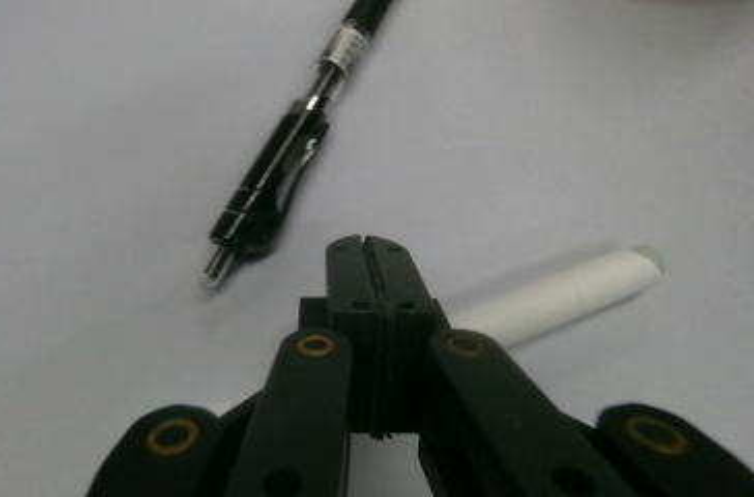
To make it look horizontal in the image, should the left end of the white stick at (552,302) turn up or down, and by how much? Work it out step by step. Ends: left (457,338); right (664,260)
Result: turn it 21 deg up
